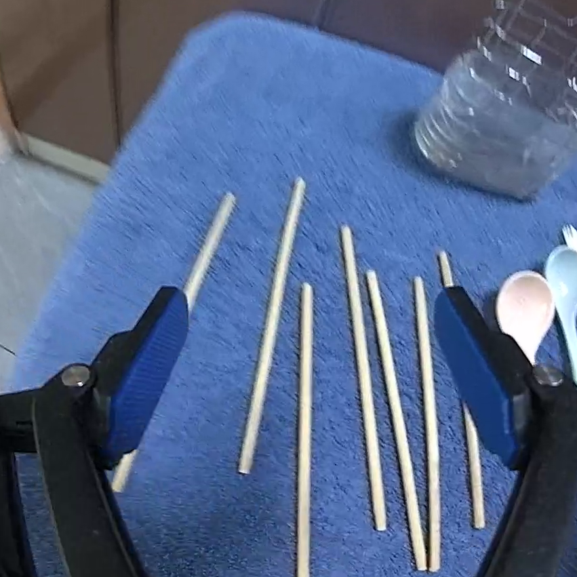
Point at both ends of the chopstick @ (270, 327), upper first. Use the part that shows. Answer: (298, 177) and (244, 474)
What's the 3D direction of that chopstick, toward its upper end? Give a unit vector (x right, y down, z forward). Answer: x=0.15, y=-0.89, z=0.43
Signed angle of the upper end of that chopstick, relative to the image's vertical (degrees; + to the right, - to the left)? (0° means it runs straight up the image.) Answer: 10
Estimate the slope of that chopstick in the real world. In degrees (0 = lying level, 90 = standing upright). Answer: 0°
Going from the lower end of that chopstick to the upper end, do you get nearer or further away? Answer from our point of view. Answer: further away
